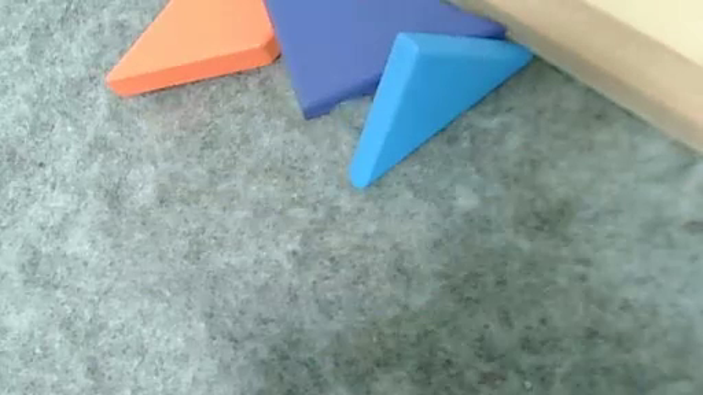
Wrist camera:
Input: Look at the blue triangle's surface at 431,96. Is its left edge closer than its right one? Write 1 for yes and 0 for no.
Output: 1
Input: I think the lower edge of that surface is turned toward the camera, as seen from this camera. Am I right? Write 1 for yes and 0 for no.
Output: 0
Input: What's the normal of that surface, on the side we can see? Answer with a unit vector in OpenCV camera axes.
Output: (0.49, 0.63, -0.60)
